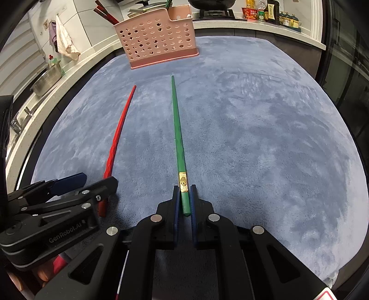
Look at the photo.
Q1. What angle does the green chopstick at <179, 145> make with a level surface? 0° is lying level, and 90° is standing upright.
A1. 1°

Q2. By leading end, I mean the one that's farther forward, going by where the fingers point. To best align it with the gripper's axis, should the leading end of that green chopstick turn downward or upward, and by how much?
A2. turn it down by 42°

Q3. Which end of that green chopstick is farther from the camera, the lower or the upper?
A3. upper

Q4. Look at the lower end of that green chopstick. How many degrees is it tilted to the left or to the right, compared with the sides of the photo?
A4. right by 6°

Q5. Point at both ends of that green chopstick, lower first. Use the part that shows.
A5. <187, 216> and <172, 75>

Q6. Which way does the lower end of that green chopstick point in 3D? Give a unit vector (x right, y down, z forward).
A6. x=0.10, y=0.81, z=-0.58

